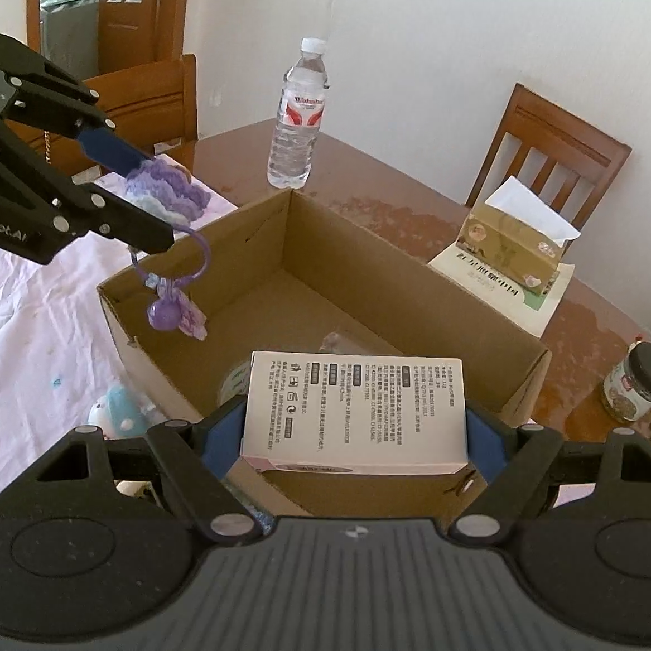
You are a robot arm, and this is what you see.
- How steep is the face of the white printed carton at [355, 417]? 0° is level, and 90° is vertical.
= 14°.
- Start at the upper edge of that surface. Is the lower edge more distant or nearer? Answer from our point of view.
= Nearer.
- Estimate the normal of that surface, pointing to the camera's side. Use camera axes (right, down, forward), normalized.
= (-0.02, -0.51, -0.86)
